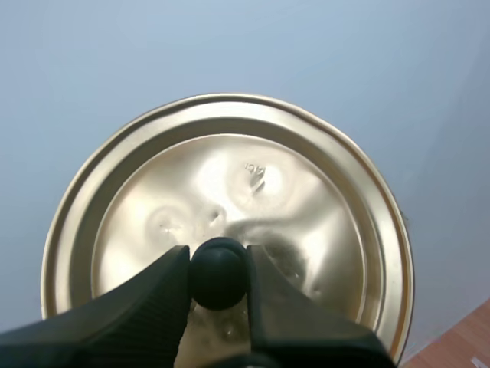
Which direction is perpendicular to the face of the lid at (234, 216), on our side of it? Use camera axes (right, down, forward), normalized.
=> x=-0.06, y=-0.09, z=-0.99
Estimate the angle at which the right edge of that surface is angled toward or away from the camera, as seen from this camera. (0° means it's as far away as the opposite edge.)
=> 5 deg toward the camera
